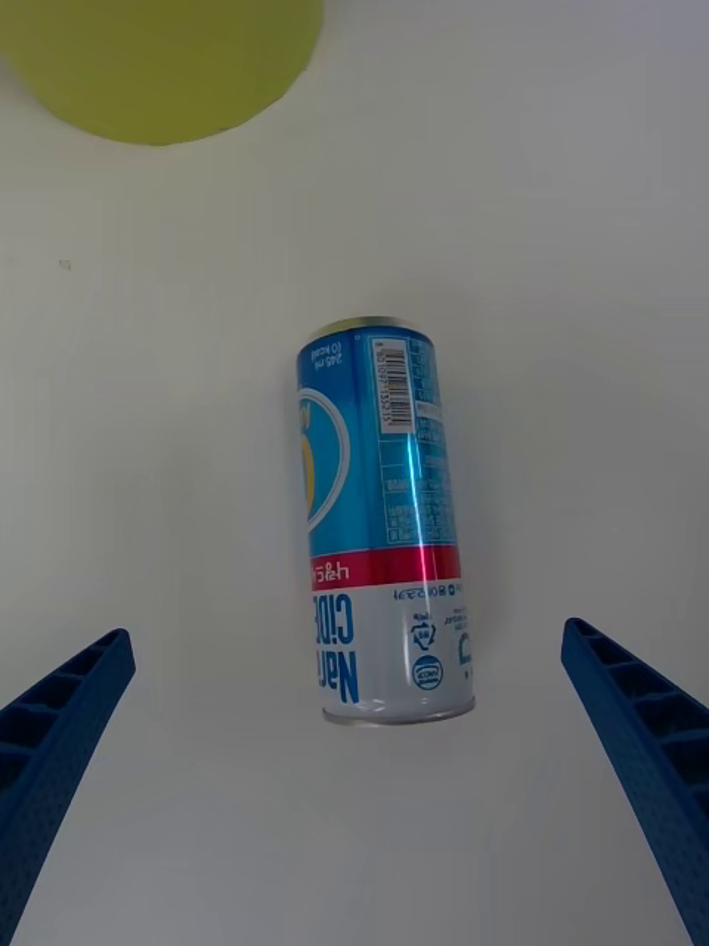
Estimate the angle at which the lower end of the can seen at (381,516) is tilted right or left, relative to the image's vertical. 6° right
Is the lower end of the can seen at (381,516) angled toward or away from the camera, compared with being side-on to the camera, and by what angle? 7° toward the camera
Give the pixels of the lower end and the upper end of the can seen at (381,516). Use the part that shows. (401,723) and (361,318)
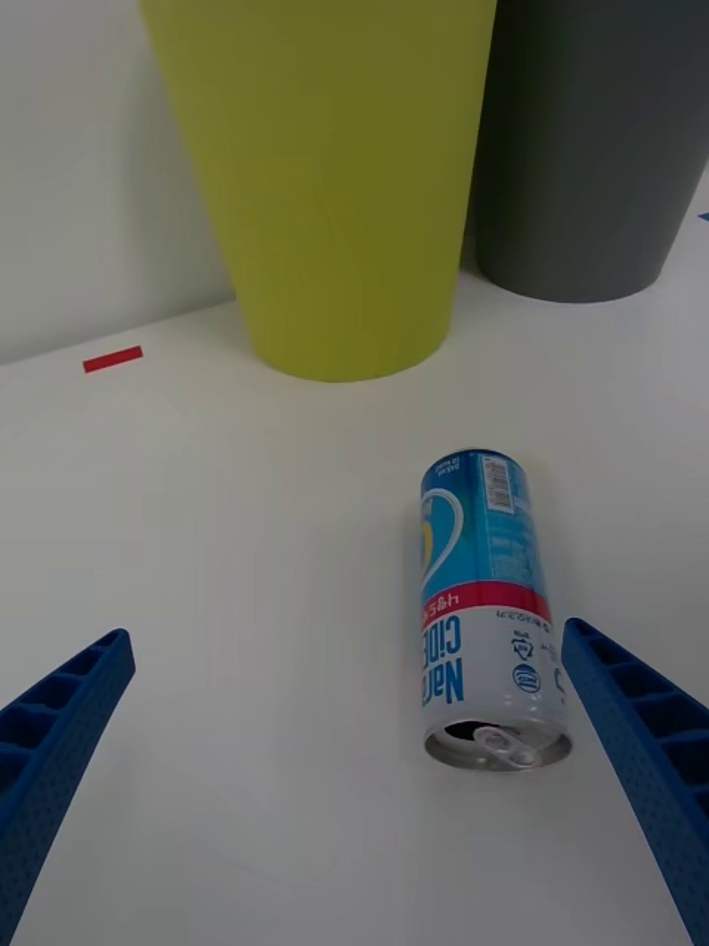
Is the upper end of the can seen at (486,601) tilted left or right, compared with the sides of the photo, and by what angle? 6° left
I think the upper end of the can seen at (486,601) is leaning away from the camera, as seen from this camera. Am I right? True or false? true
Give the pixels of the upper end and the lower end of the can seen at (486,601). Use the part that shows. (469,449) and (504,770)
